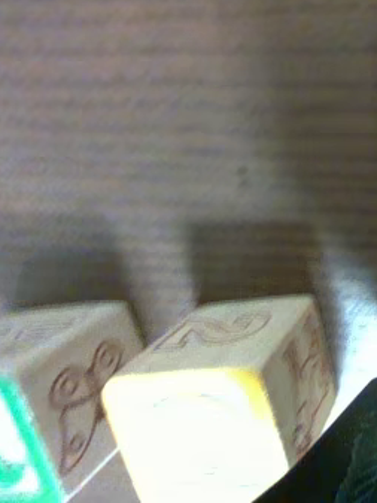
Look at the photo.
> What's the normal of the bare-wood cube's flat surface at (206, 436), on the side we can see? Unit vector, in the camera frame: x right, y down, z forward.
[-0.48, 0.31, -0.82]
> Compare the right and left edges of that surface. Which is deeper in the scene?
The left edge
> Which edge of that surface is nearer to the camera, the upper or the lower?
The upper edge
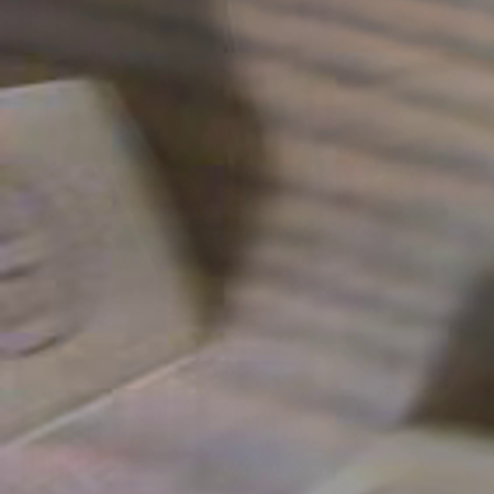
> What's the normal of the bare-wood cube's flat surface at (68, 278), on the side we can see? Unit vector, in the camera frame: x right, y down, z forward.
[0.72, -0.29, -0.63]
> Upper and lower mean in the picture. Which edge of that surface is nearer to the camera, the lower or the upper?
The lower edge
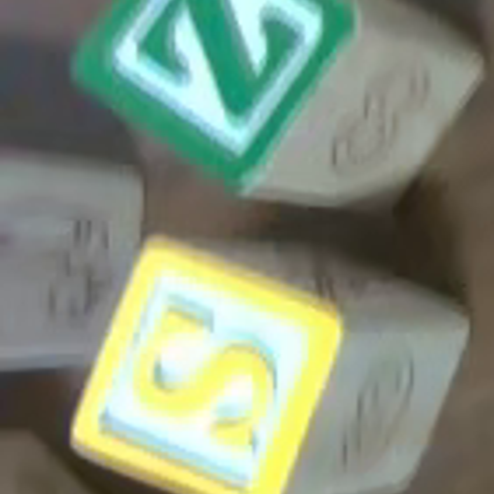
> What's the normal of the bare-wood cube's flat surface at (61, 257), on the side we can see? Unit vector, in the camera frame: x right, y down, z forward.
[0.78, 0.08, -0.62]
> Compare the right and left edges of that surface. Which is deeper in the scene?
The right edge
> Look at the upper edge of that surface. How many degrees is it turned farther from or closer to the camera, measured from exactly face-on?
Closer to the camera by 7 degrees
